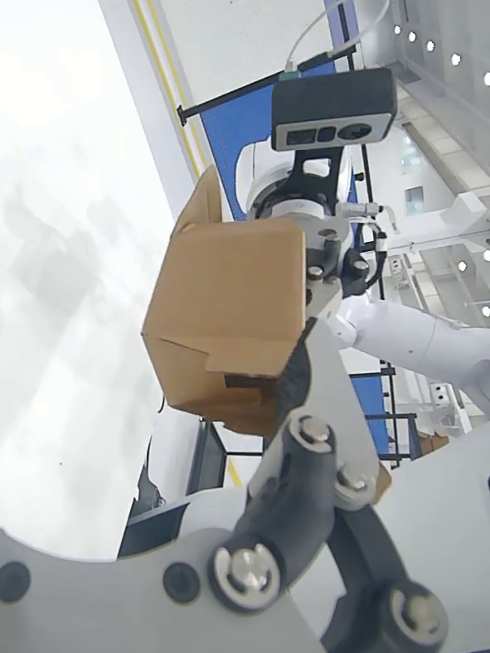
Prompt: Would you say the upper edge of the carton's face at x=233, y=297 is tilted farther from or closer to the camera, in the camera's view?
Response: Farther.

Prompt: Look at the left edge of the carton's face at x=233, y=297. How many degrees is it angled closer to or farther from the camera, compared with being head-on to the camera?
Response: Farther by 8 deg.

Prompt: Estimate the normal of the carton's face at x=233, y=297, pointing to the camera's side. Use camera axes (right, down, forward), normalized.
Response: [-0.07, -0.59, -0.80]

